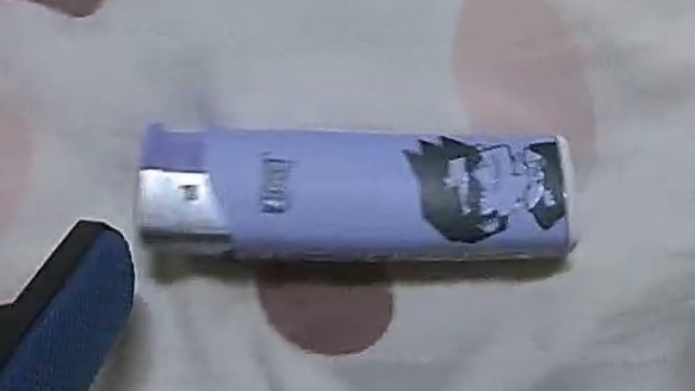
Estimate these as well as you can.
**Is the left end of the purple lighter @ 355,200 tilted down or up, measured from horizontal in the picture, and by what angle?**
2° up

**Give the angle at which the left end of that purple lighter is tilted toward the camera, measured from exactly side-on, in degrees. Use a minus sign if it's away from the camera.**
1

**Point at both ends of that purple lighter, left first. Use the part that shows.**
136,187 and 575,201

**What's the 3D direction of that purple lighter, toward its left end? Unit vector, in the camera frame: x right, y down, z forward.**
x=-1.00, y=-0.03, z=0.00

